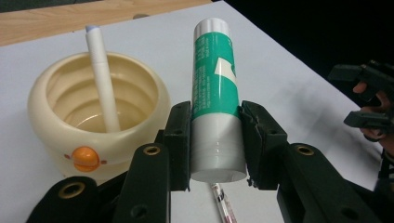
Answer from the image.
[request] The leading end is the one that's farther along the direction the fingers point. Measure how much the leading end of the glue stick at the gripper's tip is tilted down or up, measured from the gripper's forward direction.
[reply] 42 degrees up
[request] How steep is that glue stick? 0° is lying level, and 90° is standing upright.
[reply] 6 degrees
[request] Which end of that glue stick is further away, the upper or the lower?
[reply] upper
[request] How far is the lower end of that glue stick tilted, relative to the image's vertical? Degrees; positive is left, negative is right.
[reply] 0
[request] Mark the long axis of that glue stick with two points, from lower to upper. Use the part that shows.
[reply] (214, 182) and (214, 17)
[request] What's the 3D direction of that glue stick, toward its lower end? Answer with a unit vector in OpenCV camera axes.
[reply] x=-0.04, y=0.86, z=-0.52
